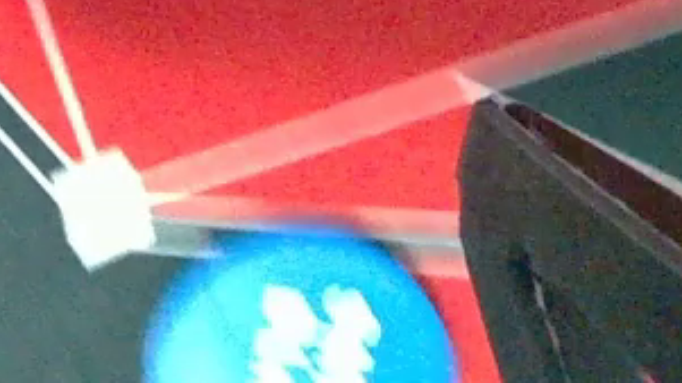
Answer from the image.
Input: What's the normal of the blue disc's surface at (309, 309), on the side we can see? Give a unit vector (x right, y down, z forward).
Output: (0.22, 0.28, -0.94)
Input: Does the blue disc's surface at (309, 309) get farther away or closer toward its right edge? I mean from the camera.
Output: farther away
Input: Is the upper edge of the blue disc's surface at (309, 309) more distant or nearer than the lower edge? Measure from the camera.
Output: nearer
